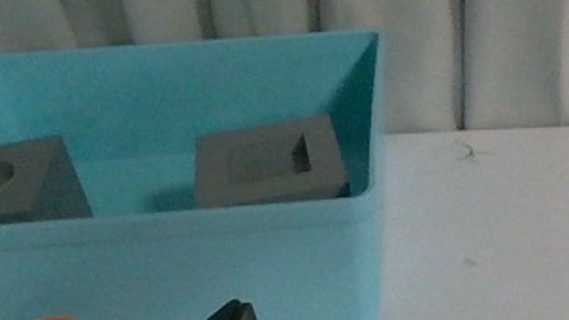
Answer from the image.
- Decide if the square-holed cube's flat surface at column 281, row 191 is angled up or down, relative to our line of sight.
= up
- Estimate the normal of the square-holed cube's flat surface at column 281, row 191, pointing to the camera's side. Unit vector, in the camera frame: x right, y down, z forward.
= [-0.17, -0.84, -0.52]
